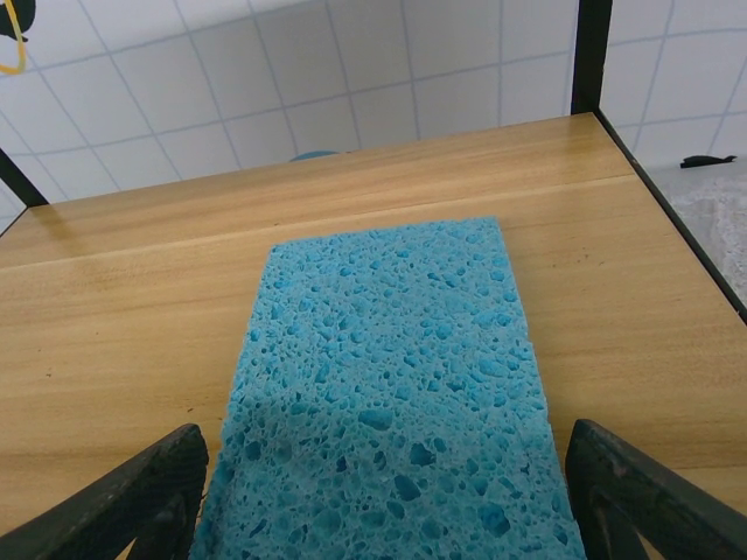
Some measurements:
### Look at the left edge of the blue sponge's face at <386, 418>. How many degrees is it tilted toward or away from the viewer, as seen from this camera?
Away by 8 degrees

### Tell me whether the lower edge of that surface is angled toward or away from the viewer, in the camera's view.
Toward

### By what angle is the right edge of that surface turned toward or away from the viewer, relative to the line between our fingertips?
Toward by 6 degrees

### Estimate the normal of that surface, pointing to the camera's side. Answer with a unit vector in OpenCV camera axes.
[-0.14, -0.73, -0.67]

